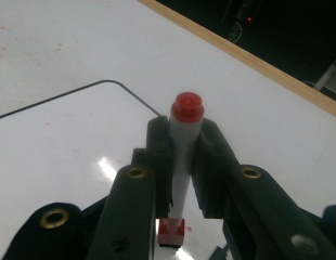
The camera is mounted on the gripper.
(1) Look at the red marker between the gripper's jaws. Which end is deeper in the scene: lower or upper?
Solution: lower
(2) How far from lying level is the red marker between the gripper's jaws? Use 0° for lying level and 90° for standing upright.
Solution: 74°
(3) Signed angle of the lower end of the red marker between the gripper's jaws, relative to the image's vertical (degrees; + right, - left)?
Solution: -6
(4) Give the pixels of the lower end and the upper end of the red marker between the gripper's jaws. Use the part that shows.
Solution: (x=172, y=246) and (x=190, y=92)
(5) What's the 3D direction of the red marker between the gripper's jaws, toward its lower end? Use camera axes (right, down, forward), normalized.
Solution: (-0.06, 0.86, 0.51)
